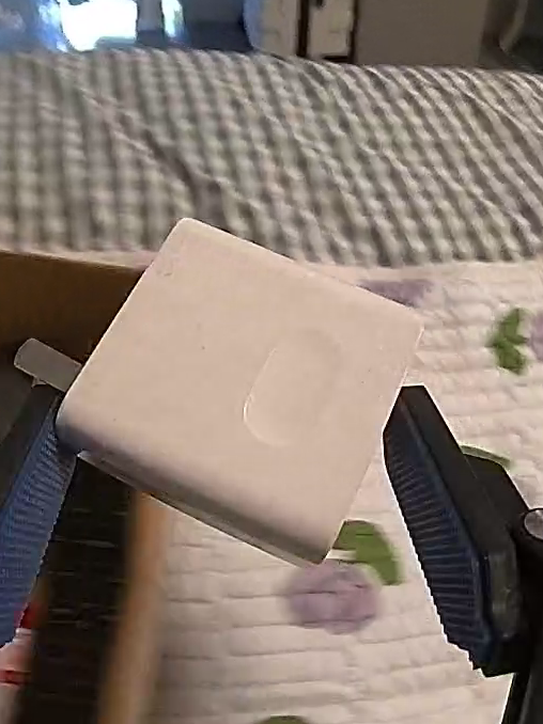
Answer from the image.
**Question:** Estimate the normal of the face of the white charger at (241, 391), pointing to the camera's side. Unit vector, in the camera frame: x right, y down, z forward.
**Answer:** [0.11, -0.35, -0.93]

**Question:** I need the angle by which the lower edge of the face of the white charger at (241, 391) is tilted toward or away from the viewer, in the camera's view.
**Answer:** 18 deg toward

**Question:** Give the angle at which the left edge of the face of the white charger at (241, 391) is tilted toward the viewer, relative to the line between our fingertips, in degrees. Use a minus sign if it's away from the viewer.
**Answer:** 2

